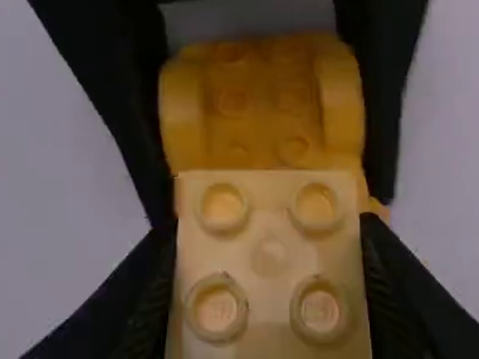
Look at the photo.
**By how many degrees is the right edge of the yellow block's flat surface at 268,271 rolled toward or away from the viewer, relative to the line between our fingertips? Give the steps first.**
Normal (right, down, forward): [-0.03, -0.27, -0.96]
Line between the fingertips: [1.00, 0.00, -0.07]
Result: Away from the viewer by 3 degrees.

